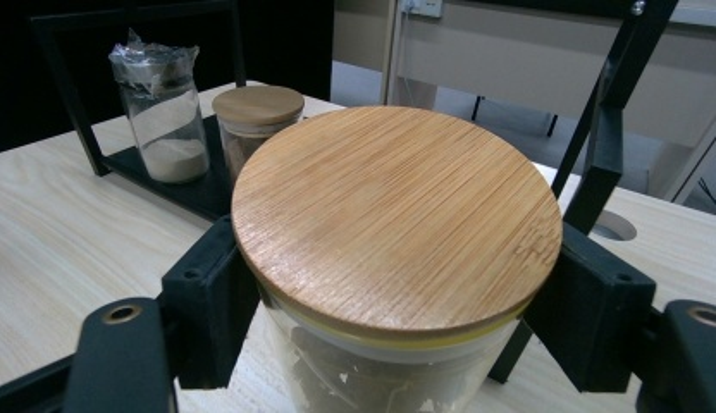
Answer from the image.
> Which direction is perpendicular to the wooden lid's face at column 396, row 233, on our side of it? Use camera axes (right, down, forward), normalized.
[0.09, -0.71, -0.70]
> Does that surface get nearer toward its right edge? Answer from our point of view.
no
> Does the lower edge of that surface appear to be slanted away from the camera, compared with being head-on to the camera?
no
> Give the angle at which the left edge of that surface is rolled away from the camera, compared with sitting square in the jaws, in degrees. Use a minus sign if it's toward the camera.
-4
